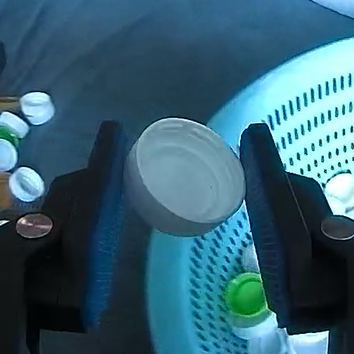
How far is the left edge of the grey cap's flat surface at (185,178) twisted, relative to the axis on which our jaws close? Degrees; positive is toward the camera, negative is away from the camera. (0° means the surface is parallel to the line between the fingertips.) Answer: 10
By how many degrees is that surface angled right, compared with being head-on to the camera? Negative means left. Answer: 12
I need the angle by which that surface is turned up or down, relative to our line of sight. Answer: Up by 26°.
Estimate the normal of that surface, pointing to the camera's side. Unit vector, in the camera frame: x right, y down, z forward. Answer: x=0.18, y=-0.44, z=-0.88
